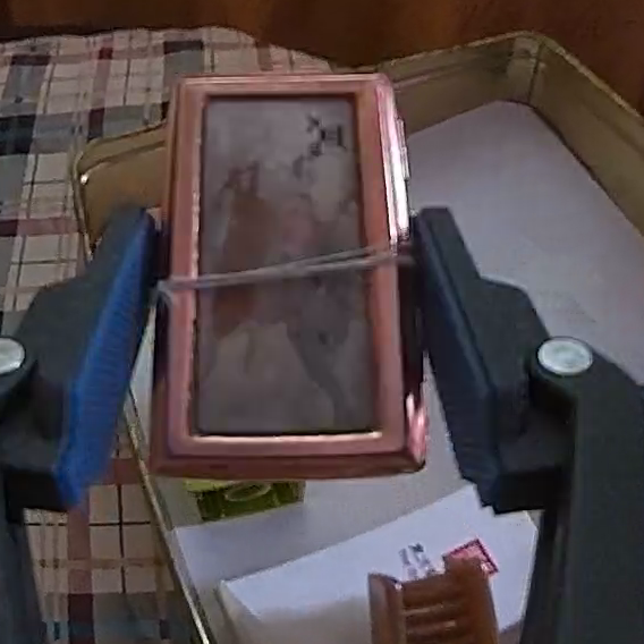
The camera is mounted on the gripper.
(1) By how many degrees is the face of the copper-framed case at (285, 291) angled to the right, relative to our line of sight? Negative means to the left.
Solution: 0
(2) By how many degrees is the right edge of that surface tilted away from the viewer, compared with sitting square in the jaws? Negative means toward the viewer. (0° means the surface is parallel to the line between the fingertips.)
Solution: -1
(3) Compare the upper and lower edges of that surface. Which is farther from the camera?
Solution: upper
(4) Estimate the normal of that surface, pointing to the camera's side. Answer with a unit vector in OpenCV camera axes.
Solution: [0.05, -0.25, -0.97]
